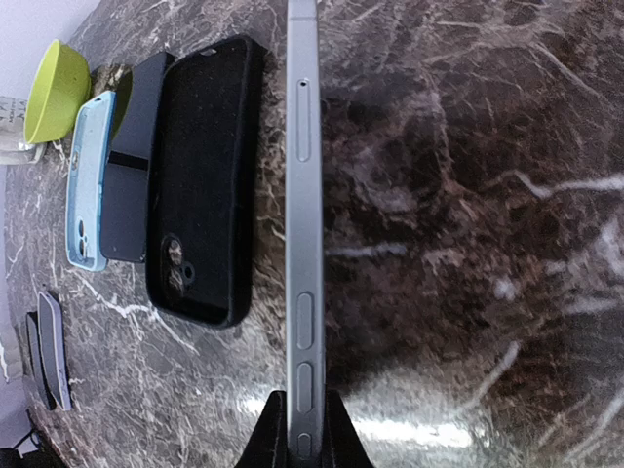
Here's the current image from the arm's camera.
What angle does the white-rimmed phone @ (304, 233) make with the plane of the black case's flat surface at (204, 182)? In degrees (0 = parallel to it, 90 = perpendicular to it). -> 5°.
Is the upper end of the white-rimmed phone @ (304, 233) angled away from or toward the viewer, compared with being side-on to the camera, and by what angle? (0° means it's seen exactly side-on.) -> 9° away.
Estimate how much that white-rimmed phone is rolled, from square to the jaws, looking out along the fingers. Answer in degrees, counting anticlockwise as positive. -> 0
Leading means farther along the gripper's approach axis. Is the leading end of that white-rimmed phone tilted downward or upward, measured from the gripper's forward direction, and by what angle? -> 59° up.
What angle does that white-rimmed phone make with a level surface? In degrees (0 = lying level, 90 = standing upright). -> 4°.
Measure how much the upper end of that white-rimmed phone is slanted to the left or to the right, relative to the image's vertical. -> 1° left.
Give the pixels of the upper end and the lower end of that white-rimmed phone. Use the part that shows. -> (301, 0) and (307, 467)
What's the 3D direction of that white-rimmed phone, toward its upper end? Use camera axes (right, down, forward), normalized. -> x=-0.01, y=-1.00, z=0.09
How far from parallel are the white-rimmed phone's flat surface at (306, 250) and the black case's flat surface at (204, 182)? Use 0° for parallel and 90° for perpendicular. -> 30°.
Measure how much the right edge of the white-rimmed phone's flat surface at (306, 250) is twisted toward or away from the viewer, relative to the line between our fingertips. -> 3° toward.
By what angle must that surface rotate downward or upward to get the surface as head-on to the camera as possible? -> Turn it 3° down.
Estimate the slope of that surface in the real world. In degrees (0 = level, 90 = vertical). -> 29°.
